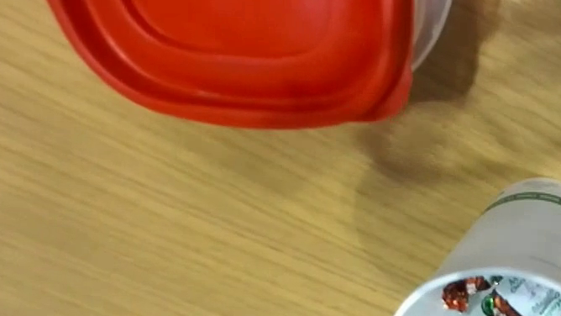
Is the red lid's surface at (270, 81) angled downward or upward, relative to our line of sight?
Downward
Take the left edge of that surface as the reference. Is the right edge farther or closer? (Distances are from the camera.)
Closer
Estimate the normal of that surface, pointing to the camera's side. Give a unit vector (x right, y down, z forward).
(-0.46, 0.31, -0.83)
